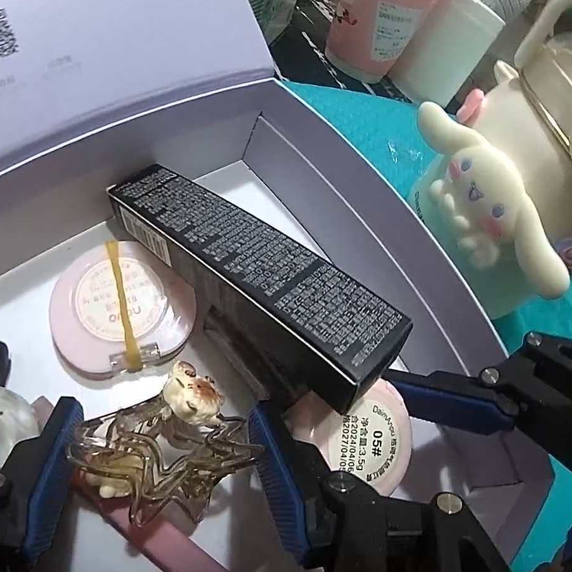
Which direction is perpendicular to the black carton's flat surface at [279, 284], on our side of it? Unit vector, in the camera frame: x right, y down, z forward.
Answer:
x=0.04, y=-0.66, z=-0.75
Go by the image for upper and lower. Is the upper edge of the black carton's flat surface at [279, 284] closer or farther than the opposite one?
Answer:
farther
